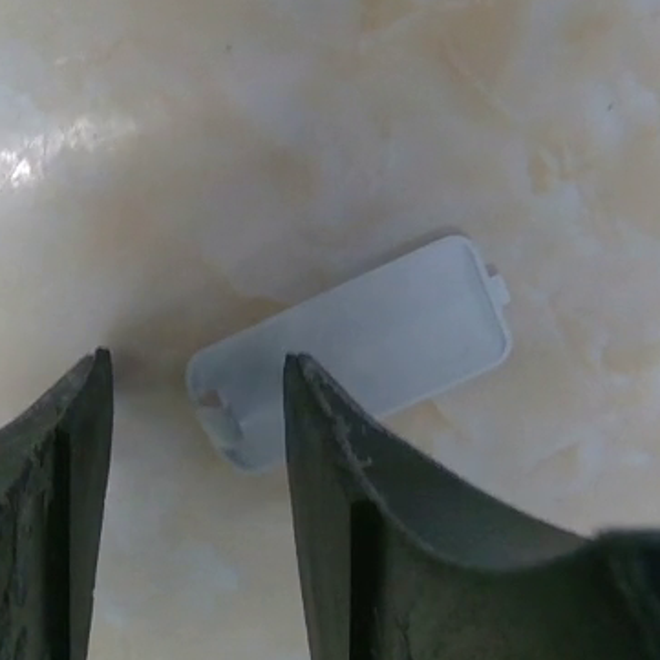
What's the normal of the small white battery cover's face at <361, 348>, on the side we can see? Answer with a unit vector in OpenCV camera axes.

(0.18, 0.29, -0.94)

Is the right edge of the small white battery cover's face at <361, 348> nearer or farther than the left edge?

farther

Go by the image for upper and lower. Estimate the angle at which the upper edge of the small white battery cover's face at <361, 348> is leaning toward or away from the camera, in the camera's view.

18° toward the camera

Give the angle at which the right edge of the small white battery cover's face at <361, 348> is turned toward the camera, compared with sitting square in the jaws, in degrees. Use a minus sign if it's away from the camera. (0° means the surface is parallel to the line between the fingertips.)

-2

